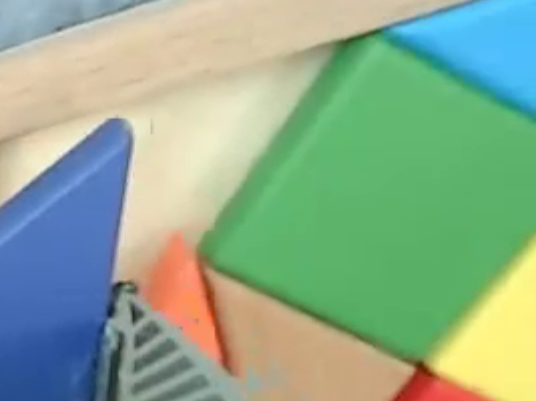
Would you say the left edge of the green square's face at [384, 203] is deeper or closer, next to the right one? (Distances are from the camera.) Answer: Closer
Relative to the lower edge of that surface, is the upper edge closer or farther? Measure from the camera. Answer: Closer
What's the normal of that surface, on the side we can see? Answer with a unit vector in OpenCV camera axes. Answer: x=0.28, y=0.38, z=-0.88
